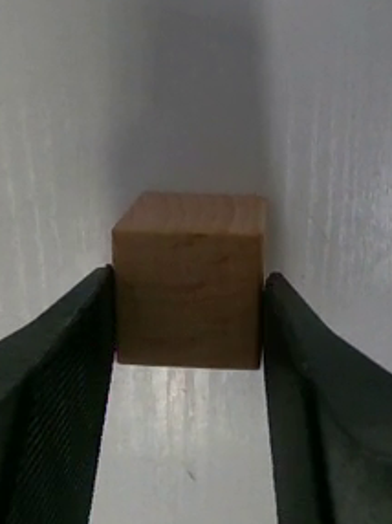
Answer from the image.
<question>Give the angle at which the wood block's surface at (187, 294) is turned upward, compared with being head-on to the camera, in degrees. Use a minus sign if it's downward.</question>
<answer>-21</answer>
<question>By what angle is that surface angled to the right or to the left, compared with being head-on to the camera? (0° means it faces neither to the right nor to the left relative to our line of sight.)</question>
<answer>To the left by 6°</answer>
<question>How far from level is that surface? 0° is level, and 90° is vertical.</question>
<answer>1°</answer>
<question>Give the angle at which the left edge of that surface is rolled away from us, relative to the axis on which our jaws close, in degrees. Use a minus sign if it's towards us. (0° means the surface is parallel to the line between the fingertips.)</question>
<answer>3</answer>
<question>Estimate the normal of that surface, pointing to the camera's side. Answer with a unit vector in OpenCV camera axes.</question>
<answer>[-0.09, 0.32, -0.94]</answer>
